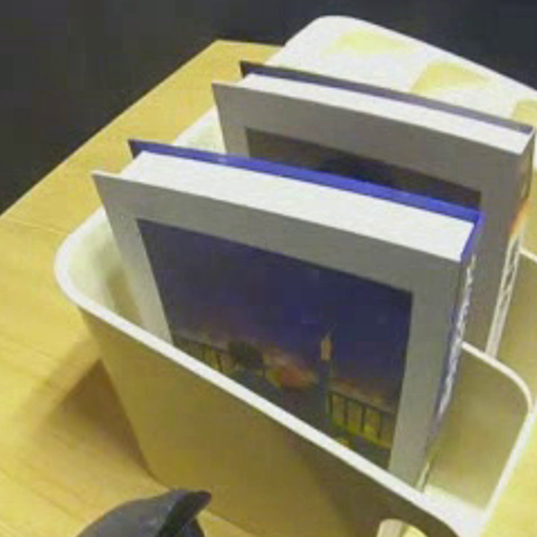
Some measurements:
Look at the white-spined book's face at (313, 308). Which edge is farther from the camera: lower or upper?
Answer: Lower
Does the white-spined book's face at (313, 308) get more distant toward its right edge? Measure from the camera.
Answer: No
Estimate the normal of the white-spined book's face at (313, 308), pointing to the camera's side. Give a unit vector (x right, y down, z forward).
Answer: [-0.46, 0.59, -0.66]
